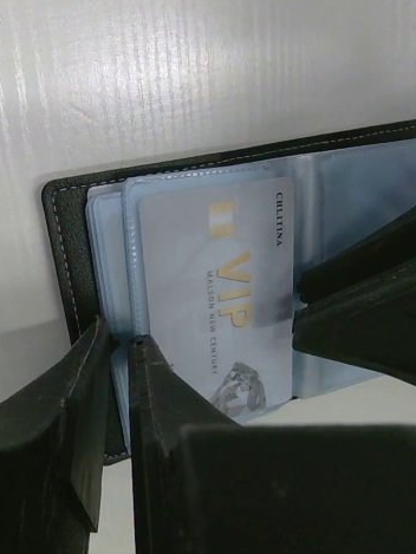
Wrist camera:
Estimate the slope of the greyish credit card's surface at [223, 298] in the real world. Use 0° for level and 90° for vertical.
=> 1°
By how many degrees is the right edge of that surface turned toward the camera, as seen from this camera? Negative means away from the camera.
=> -29
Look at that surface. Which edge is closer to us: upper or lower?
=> upper
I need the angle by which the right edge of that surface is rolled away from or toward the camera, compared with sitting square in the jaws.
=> away by 17°
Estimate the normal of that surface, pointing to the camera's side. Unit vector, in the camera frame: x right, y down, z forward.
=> x=0.43, y=0.24, z=-0.87
